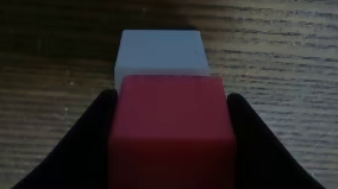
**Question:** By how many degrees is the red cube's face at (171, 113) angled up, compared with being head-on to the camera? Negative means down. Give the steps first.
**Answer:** Normal (right, down, forward): (0.04, -0.82, -0.57)
Result: 53

